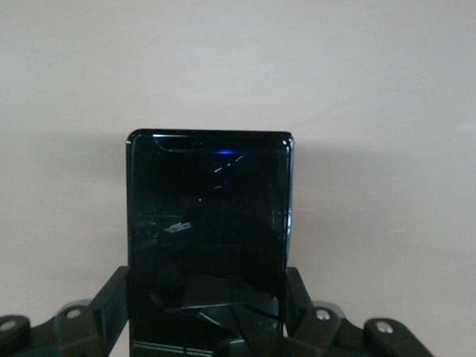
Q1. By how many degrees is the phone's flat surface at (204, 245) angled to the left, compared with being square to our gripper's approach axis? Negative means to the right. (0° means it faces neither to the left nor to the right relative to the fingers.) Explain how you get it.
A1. Normal (right, down, forward): x=-0.01, y=0.14, z=-0.99
Fingers: x=-0.03, y=-0.15, z=0.99
Result: 2

